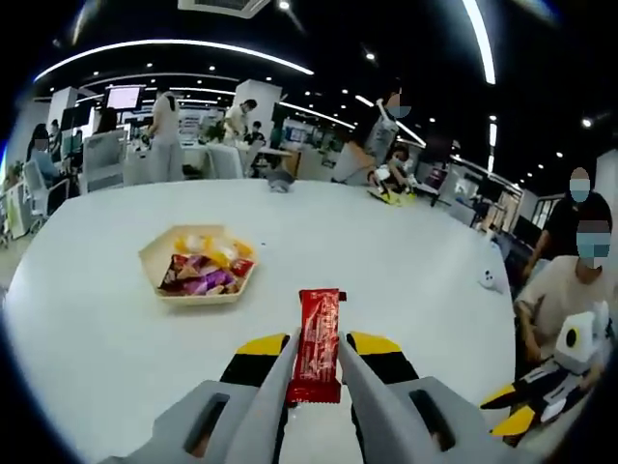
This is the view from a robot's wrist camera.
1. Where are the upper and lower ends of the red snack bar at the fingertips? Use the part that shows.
[322, 288] and [314, 405]
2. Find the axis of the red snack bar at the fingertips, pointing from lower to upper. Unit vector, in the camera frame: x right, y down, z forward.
x=0.09, y=-0.70, z=0.71
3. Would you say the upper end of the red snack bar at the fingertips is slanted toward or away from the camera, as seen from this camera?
Away
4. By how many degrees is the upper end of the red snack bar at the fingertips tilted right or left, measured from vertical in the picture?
Right by 4 degrees
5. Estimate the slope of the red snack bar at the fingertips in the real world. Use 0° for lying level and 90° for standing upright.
20 degrees
